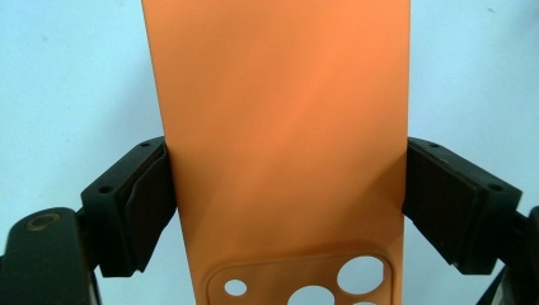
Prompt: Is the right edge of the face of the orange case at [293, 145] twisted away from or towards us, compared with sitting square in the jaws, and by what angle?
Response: 1 degree away from us

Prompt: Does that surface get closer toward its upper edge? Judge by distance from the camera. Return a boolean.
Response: true

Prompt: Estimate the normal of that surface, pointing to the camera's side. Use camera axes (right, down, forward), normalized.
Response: x=0.02, y=0.23, z=-0.97

